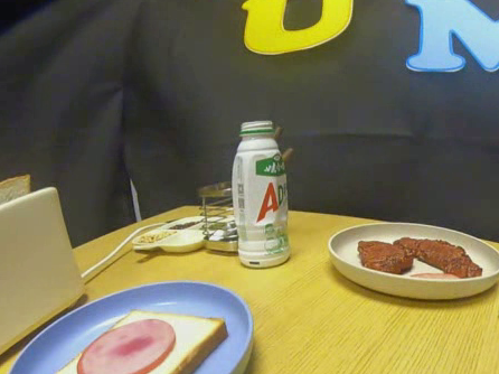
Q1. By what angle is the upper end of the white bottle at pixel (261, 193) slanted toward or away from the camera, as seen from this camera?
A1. 5° toward

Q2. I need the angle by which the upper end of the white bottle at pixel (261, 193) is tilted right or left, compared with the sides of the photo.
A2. 3° left

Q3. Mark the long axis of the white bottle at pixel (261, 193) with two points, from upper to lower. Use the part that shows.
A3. (258, 120) and (266, 267)

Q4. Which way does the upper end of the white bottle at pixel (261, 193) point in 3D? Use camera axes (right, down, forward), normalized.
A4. (-0.08, -0.99, -0.07)

